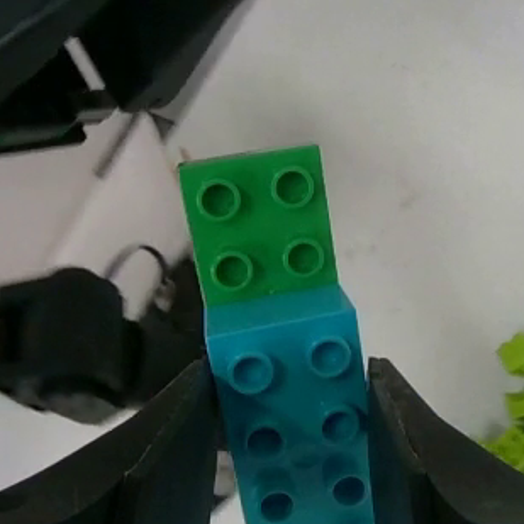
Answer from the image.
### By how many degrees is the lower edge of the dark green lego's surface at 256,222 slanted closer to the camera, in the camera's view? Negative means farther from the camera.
-6

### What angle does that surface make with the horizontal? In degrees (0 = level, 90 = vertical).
59°.

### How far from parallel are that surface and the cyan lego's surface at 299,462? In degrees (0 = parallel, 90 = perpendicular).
7°.

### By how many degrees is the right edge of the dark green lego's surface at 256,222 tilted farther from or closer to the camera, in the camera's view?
2° farther.

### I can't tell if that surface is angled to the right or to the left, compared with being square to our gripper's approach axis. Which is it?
Right.

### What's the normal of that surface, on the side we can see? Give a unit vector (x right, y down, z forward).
[0.05, 0.15, -0.99]

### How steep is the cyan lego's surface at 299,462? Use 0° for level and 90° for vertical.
63°.

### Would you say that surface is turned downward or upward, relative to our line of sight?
Down.

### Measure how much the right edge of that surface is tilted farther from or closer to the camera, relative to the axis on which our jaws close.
9° farther.

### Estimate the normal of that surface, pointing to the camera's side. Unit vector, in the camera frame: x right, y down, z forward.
[0.07, 0.27, -0.96]

